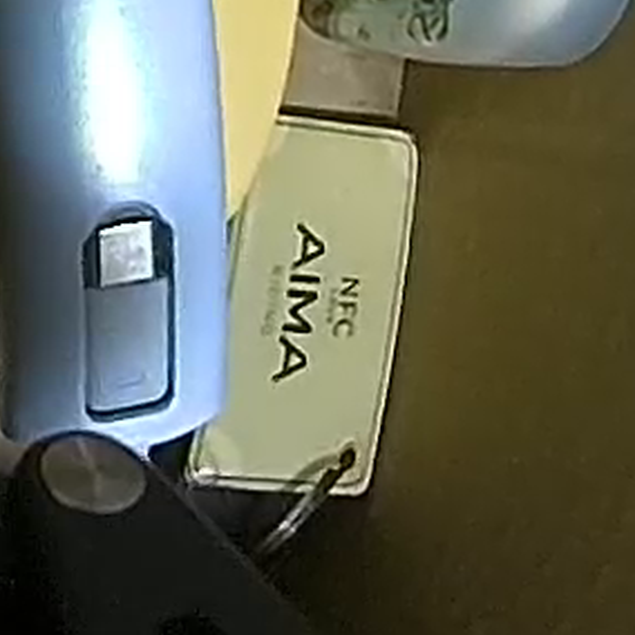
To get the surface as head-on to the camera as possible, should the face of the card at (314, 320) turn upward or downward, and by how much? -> Turn it 3 deg up
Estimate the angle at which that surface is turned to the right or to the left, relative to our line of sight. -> 31 deg right
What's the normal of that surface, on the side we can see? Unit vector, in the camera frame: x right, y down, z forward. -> (0.52, 0.04, -0.86)
